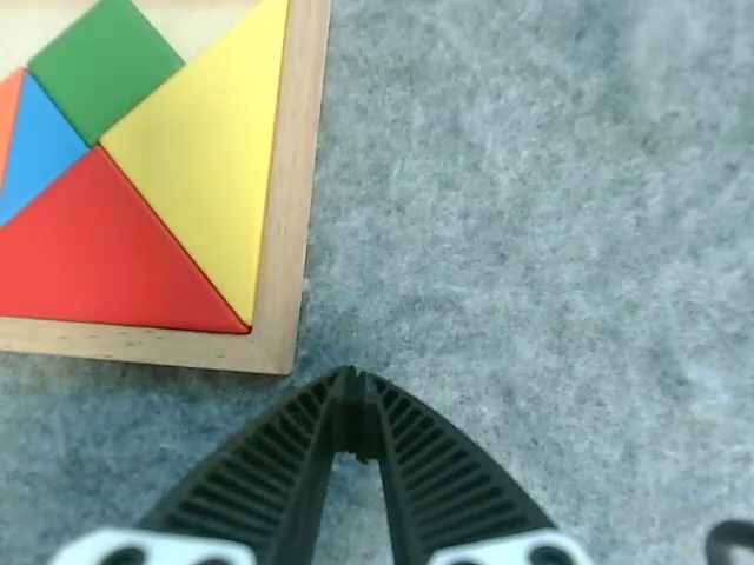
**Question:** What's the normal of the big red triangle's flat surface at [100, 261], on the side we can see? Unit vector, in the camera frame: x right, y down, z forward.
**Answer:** [-0.13, -0.14, -0.98]

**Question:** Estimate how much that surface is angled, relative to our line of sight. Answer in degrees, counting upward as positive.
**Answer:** 12

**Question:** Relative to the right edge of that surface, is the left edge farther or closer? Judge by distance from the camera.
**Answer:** Farther

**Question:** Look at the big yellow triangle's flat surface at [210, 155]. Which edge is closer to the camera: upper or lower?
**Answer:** Lower

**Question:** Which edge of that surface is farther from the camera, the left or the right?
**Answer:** Left

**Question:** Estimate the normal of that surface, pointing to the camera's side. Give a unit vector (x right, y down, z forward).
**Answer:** [-0.10, -0.15, -0.98]

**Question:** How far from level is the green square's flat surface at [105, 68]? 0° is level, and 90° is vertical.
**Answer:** 1°

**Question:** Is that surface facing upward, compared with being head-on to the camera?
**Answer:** Yes

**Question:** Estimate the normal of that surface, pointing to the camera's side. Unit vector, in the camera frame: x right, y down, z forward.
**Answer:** [-0.10, -0.17, -0.98]

